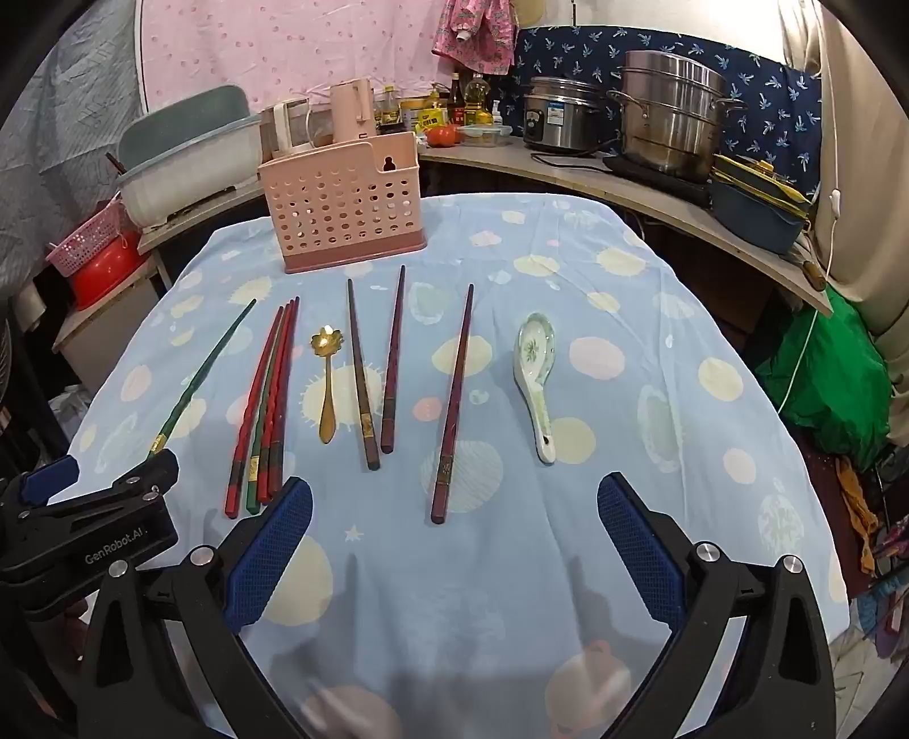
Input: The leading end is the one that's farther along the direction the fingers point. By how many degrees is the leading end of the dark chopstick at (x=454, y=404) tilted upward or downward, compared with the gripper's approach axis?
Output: 30° upward
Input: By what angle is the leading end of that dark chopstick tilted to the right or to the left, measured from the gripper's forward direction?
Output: 7° to the right
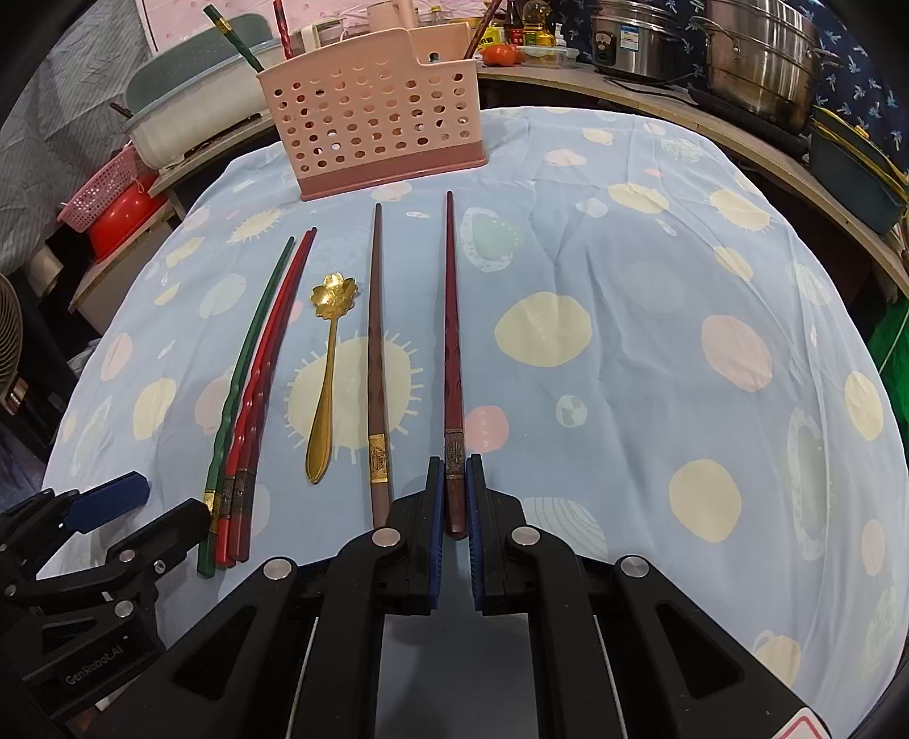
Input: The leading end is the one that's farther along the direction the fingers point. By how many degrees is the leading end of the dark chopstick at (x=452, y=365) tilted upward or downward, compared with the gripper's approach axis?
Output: 41° upward
